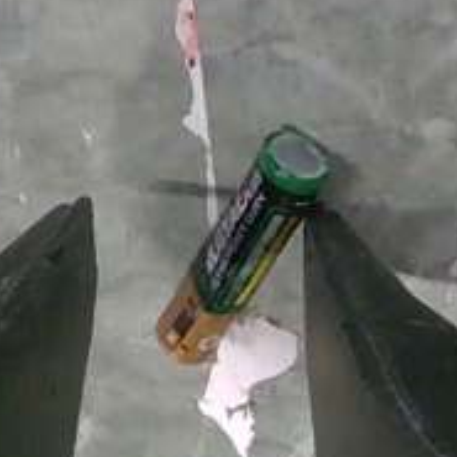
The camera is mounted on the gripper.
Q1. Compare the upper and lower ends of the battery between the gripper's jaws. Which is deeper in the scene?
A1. lower

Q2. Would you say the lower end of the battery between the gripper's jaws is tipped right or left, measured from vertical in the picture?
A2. left

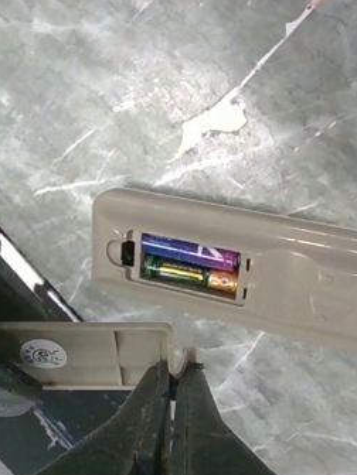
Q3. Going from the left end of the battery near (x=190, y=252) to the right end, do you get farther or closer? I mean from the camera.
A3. closer

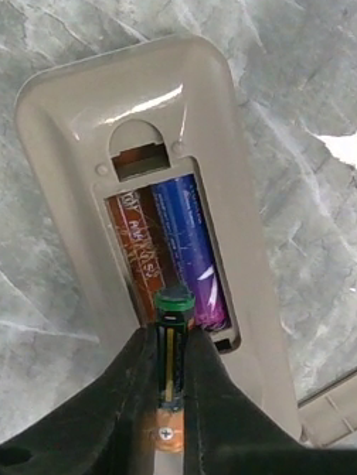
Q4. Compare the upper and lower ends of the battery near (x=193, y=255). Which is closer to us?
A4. upper

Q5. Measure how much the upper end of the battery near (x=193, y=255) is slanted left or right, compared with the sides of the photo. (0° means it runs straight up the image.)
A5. left by 18 degrees

